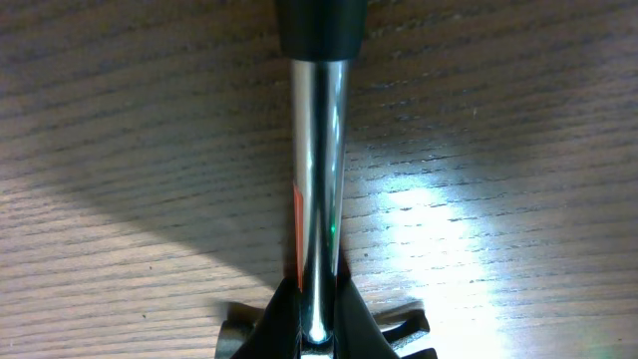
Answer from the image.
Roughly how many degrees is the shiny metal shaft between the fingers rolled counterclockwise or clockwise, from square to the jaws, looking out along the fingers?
0 degrees
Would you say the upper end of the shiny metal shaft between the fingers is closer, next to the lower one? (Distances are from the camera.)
Yep
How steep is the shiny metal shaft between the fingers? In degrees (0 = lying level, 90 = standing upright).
3 degrees
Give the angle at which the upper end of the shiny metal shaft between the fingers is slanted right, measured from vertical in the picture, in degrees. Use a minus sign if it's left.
1
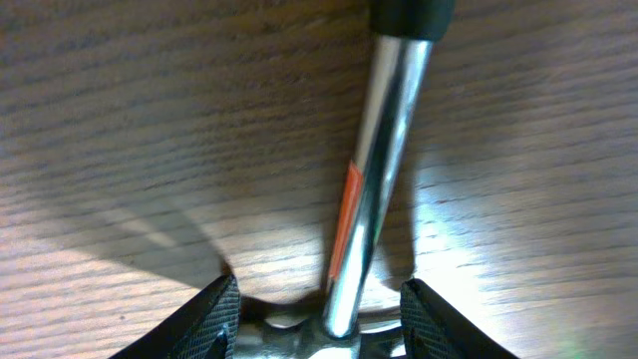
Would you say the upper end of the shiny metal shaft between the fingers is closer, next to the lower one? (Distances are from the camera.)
Yep
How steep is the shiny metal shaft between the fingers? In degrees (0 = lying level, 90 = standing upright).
3 degrees
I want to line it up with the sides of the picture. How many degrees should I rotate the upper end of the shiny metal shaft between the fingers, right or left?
Turn it left by 13 degrees
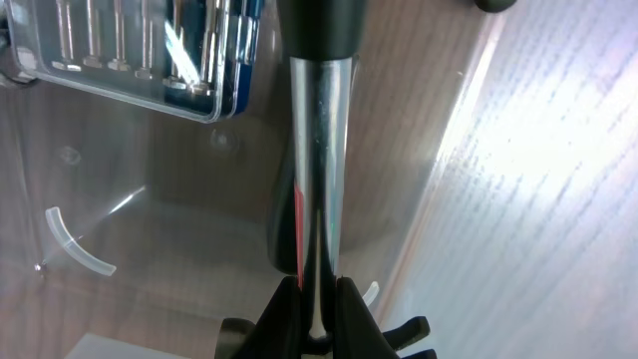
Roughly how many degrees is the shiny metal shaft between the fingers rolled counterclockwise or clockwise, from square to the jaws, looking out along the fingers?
0 degrees
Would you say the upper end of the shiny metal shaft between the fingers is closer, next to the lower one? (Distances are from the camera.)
Yep
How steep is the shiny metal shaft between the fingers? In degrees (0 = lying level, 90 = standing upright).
4 degrees
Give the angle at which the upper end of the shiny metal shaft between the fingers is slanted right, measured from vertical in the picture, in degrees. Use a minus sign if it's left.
1
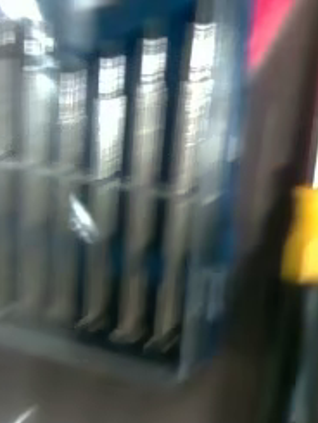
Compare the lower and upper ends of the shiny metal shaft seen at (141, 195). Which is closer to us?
Upper
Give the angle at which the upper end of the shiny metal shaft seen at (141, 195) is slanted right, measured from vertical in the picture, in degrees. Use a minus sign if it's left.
5
